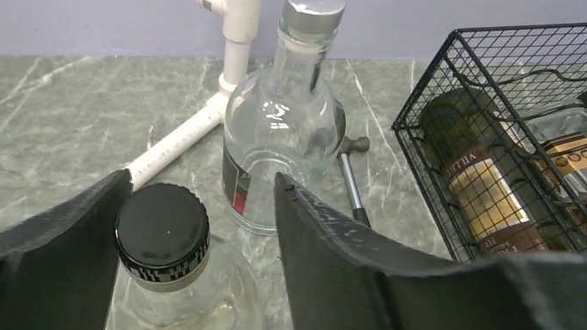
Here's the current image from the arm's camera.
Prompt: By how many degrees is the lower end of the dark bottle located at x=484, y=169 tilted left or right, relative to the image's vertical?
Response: Right by 30°

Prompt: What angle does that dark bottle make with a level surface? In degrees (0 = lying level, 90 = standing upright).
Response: 1°

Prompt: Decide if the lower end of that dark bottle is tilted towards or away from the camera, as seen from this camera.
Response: Towards

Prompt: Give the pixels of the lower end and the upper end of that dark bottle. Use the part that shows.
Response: x=533, y=256 and x=441, y=94

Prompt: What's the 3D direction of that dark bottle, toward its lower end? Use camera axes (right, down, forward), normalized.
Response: (0.19, 0.85, -0.49)

